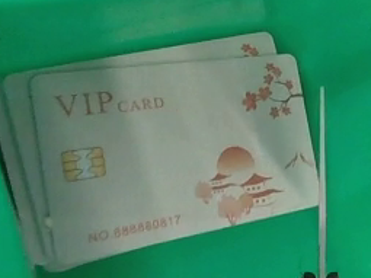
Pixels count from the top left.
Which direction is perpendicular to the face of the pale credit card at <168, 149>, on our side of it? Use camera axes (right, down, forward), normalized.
(0.26, -0.07, -0.96)

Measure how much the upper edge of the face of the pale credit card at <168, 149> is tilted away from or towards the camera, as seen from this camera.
3° away

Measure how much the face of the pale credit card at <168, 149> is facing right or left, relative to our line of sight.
13° right

